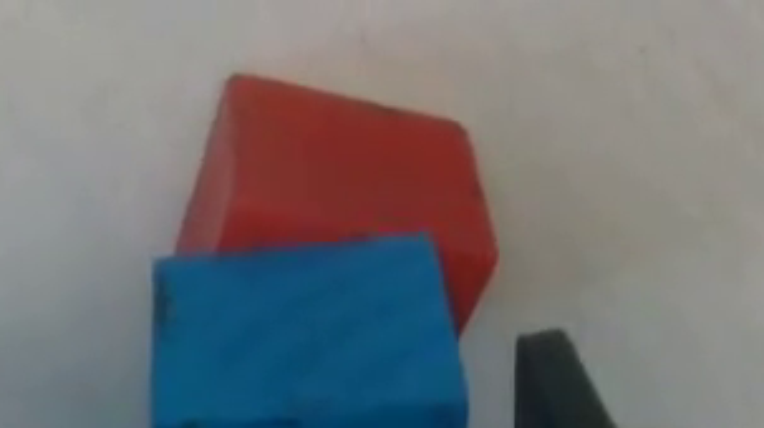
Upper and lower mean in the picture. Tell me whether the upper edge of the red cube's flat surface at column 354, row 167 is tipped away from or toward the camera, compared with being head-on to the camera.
away
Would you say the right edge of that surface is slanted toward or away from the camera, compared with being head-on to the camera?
away
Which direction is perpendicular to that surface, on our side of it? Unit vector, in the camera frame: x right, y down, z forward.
x=0.30, y=-0.84, z=-0.46
